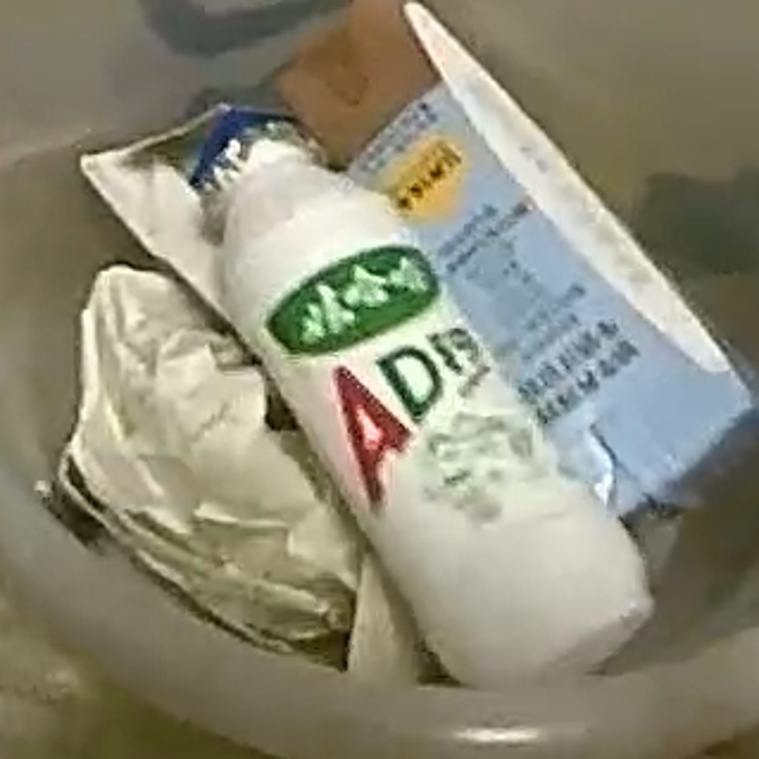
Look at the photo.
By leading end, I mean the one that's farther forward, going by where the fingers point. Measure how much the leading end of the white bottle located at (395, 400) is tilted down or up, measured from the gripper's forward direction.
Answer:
up by 29°
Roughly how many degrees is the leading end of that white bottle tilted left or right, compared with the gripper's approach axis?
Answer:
left by 32°
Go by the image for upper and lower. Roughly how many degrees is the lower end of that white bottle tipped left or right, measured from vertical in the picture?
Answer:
right by 33°
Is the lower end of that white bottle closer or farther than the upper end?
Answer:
closer
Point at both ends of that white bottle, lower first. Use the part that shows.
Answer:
(581, 676) and (215, 117)
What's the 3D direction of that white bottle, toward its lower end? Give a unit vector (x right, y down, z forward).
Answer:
[0.49, 0.76, -0.43]
